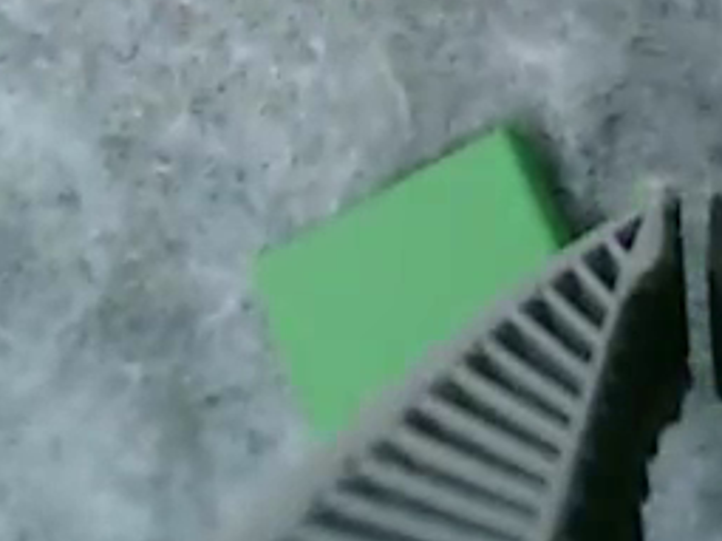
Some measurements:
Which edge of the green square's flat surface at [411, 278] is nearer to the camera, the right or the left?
Right.
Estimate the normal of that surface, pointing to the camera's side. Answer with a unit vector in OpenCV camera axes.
x=-0.50, y=-0.05, z=-0.87
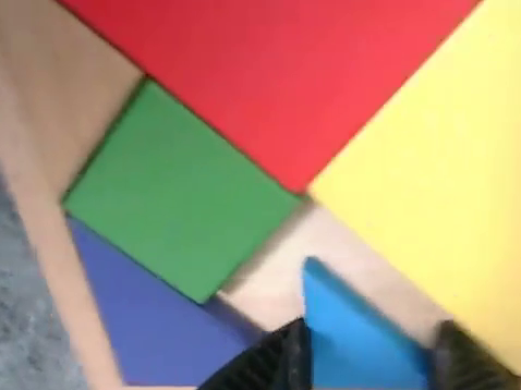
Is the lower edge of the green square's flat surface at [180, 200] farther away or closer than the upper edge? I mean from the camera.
Farther away.
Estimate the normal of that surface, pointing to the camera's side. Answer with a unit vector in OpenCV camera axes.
x=-0.24, y=0.38, z=-0.89
